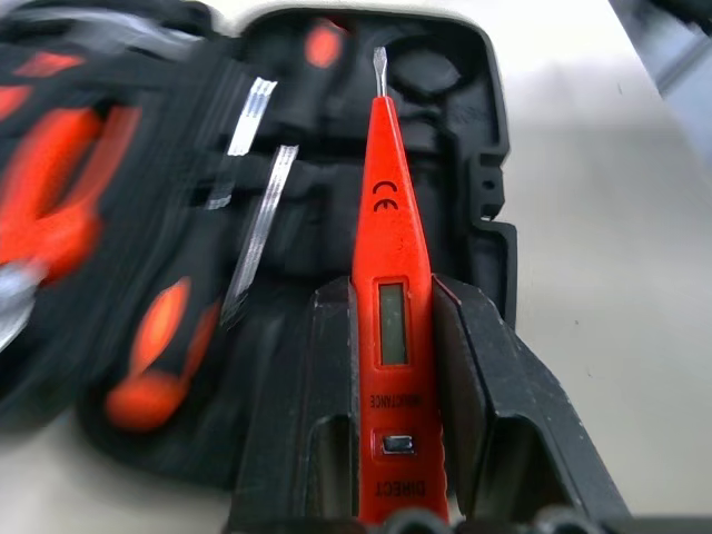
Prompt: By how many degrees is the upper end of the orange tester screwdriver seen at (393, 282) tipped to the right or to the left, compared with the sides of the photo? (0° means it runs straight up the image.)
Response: 3° left

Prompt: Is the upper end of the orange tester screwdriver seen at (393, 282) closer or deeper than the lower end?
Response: deeper

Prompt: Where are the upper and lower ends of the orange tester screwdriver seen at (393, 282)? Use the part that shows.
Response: (380, 50) and (405, 522)

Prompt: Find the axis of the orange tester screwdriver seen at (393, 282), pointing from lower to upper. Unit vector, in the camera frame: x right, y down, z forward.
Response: [-0.01, -0.87, 0.49]

